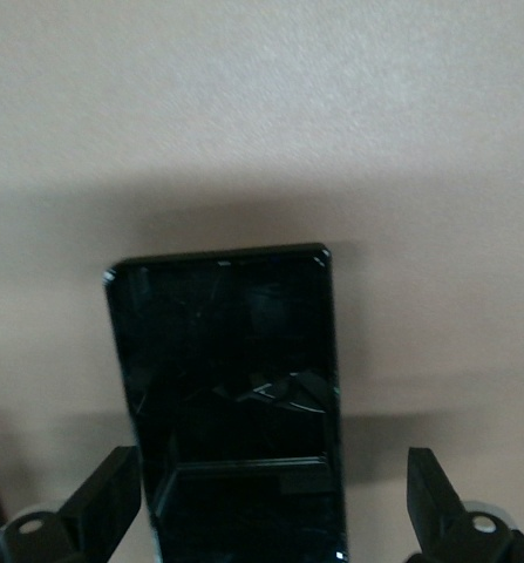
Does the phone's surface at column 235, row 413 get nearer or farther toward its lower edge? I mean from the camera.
farther

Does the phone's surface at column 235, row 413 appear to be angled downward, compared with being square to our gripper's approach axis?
yes

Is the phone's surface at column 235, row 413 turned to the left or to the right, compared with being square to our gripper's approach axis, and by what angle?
3° to the right

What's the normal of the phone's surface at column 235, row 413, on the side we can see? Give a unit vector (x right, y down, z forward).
(-0.04, 0.26, -0.97)

